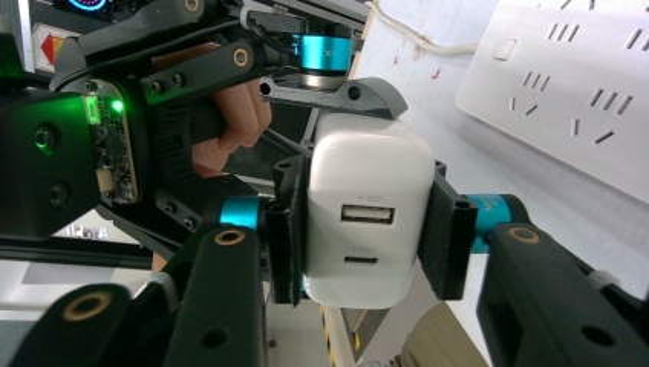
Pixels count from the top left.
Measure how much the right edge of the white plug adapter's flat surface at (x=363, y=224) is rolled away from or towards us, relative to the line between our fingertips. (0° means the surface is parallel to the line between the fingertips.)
Towards by 1°
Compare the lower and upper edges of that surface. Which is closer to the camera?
Upper
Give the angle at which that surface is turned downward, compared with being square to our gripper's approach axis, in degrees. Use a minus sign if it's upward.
0
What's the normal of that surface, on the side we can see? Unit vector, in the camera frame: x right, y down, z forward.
x=-0.01, y=0.32, z=-0.95
